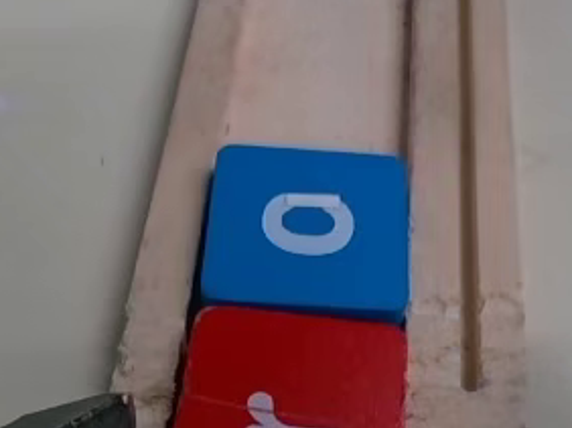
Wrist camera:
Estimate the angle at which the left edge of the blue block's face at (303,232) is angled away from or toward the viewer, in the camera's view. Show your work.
Normal (right, down, forward): [0.03, -0.64, -0.77]
Result: 4 degrees toward.

